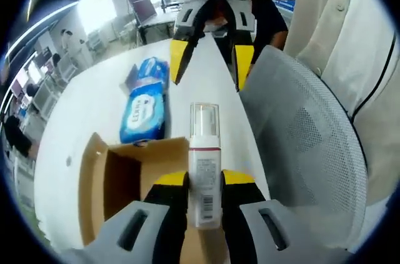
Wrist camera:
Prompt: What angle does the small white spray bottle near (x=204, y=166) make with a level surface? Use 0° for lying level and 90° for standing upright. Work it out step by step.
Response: Ends: upper (x=204, y=102); lower (x=205, y=228)
Axis, lower to upper (right, down, forward): x=0.00, y=-0.97, z=0.24
Up: x=-0.11, y=-0.48, z=-0.87
Result: 15°

